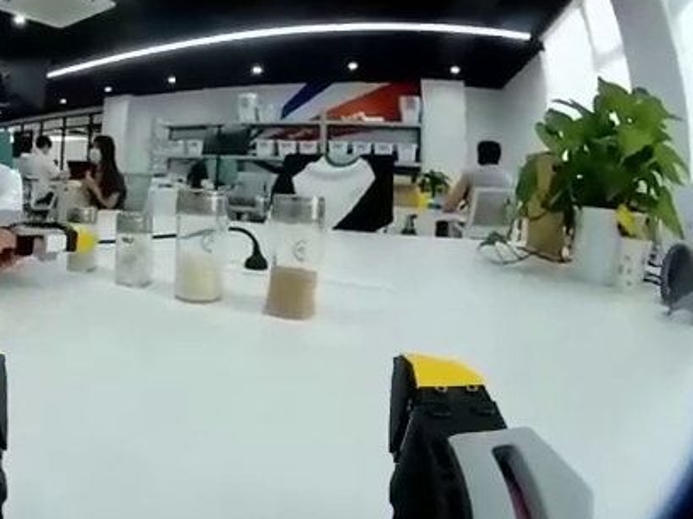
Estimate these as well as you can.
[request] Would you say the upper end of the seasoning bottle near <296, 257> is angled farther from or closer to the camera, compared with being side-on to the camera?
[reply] closer
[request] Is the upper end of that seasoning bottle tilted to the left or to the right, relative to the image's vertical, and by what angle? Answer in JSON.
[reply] {"direction": "right", "degrees": 6}
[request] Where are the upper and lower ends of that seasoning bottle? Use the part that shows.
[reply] <301, 197> and <288, 318>
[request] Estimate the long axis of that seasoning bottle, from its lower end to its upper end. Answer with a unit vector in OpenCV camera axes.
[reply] [0.11, -0.98, -0.18]
